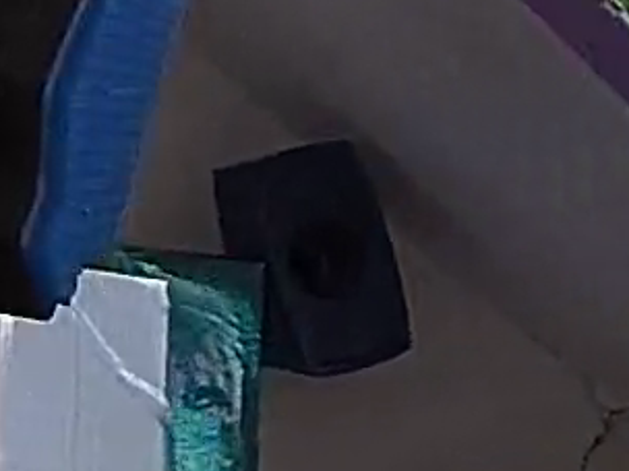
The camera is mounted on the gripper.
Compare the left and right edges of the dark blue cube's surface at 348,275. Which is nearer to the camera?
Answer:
The left edge
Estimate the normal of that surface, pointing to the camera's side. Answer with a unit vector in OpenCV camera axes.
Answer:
(0.40, 0.02, -0.92)
